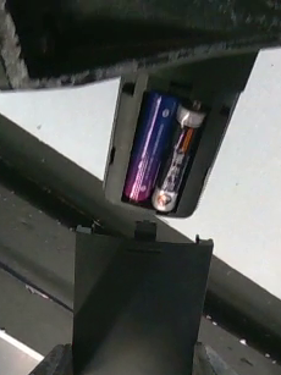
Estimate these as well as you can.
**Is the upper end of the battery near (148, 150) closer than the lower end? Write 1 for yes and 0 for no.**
1

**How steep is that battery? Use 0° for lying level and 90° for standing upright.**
4°

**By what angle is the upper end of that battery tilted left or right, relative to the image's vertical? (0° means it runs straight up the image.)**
15° right

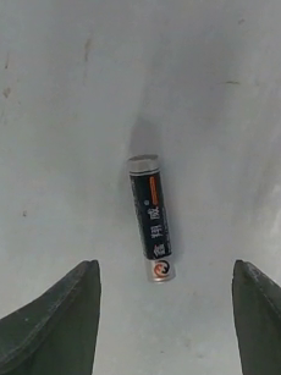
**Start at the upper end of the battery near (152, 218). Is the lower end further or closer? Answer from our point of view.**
further

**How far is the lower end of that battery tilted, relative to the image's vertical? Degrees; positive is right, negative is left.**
9

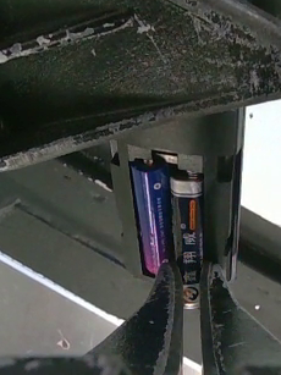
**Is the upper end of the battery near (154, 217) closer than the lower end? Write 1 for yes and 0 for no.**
1

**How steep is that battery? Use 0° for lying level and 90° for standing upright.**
8°

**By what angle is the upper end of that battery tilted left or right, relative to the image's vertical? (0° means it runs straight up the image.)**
5° left

